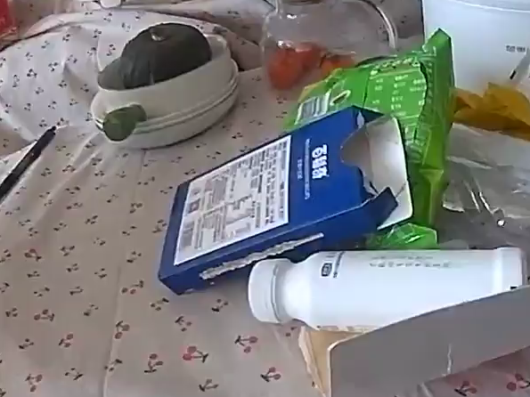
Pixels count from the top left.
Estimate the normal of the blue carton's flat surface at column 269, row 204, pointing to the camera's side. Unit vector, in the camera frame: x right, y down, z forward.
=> x=-0.54, y=-0.56, z=-0.64
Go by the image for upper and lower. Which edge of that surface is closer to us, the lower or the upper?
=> lower
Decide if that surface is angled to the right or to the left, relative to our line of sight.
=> left
